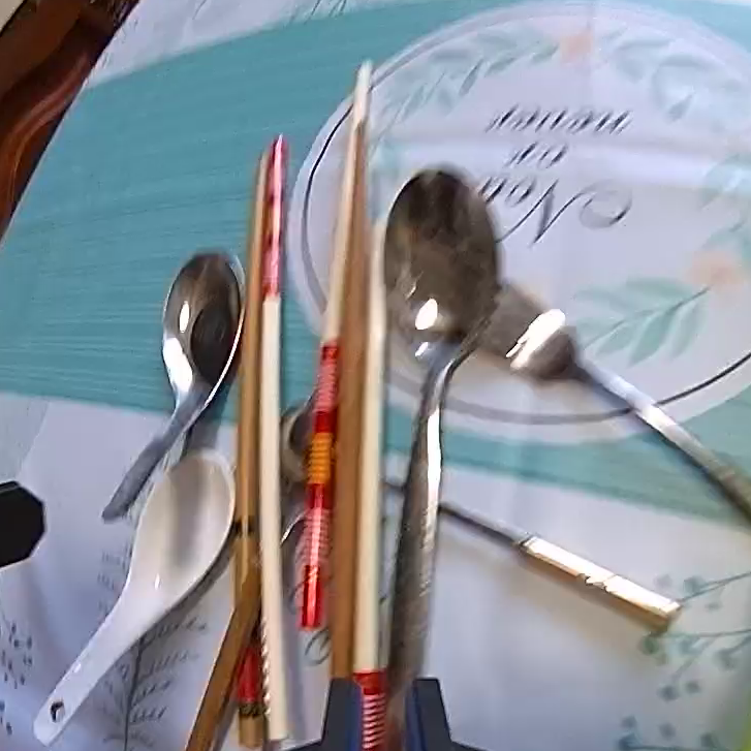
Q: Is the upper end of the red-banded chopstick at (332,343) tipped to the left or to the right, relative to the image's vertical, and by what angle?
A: to the right by 6°
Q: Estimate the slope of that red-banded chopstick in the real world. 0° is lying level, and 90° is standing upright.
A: 5°
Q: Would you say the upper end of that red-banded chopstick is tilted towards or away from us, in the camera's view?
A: away from us
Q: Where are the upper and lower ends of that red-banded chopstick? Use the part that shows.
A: (365,63) and (308,628)
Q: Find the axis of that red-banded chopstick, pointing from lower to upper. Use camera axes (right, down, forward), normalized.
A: [0.06, -0.90, 0.44]
